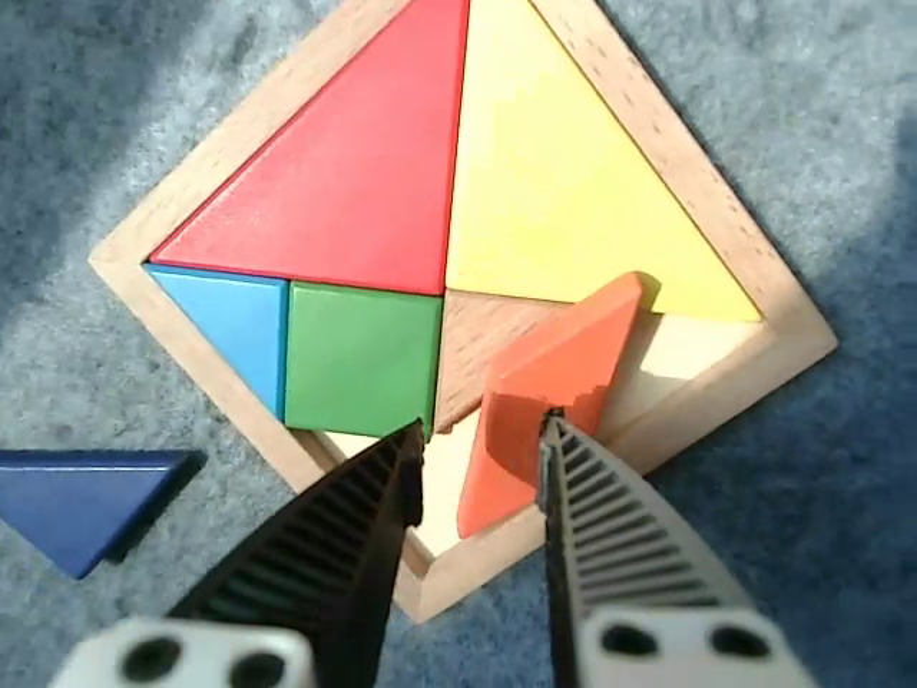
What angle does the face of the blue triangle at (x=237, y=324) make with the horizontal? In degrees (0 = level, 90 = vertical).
1°

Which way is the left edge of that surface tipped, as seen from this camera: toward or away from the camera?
away

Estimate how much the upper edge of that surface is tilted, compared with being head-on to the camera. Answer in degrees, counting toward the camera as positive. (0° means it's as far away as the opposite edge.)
14

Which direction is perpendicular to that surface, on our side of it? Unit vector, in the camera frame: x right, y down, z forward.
(-0.11, 0.25, -0.96)

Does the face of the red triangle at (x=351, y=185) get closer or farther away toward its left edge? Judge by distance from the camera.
farther away

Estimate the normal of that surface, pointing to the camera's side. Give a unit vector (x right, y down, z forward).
(-0.11, 0.24, -0.97)

